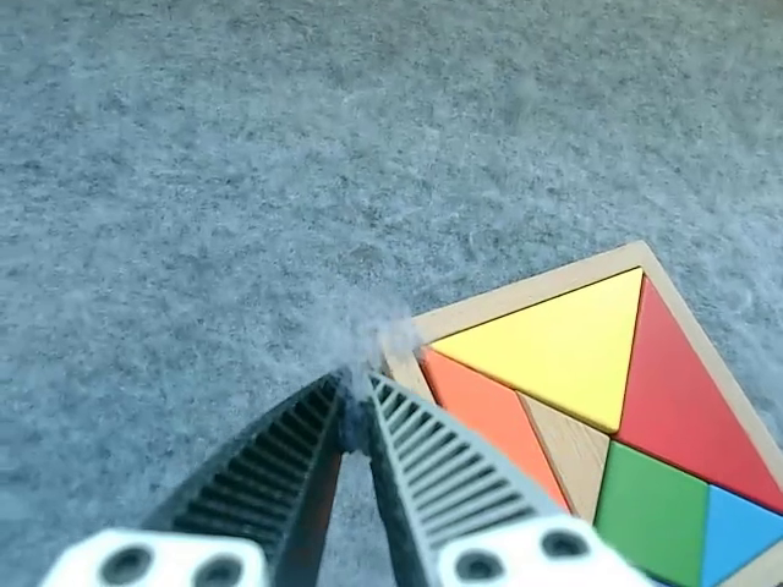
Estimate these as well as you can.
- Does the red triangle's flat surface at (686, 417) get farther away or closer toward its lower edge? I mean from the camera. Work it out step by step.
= Normal (right, down, forward): [0.24, -0.40, -0.89]
Result: Closer.
